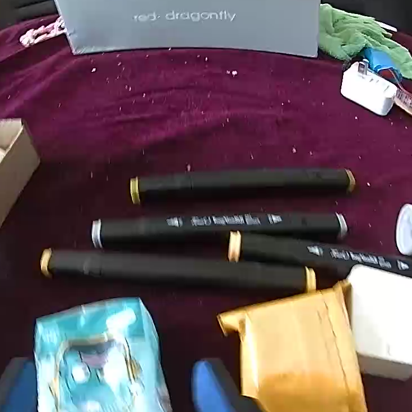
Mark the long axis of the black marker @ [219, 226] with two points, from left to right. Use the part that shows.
[91, 234] and [346, 223]
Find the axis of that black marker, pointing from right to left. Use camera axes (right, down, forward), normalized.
x=-1.00, y=0.06, z=-0.07
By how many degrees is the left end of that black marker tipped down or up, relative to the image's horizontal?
Down by 3 degrees.
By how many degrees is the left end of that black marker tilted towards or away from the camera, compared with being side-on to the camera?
Towards by 7 degrees.
